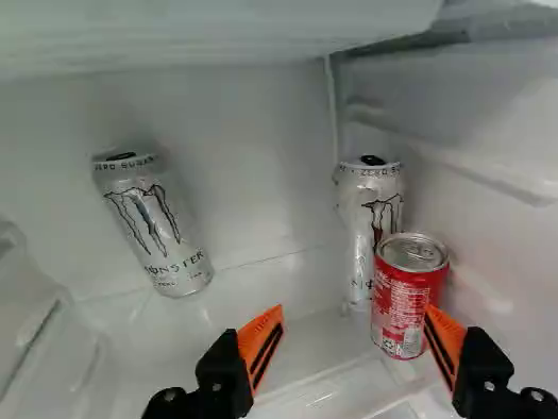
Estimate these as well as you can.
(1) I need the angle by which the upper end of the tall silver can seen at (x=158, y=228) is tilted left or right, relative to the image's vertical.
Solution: 27° left
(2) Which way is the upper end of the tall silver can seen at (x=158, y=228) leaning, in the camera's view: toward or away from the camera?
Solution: Toward
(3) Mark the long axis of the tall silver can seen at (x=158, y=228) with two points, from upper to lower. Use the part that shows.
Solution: (x=118, y=150) and (x=192, y=293)
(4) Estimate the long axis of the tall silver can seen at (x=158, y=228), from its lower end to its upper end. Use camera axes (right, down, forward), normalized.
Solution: (-0.17, -0.91, -0.37)
